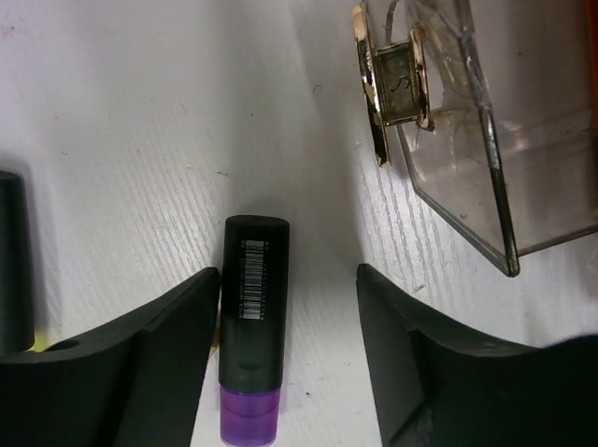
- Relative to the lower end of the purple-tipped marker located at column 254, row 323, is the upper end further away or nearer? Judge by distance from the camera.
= Nearer
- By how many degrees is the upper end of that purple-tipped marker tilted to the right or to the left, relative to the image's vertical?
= 4° right
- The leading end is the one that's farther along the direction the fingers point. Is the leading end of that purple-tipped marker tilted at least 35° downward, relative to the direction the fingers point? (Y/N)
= N
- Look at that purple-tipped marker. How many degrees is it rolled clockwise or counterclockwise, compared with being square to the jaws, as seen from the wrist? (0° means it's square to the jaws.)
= 8° CW
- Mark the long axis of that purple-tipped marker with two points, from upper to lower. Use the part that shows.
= column 262, row 216 and column 246, row 446
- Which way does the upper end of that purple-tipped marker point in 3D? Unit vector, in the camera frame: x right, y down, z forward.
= (0.10, -0.95, -0.28)
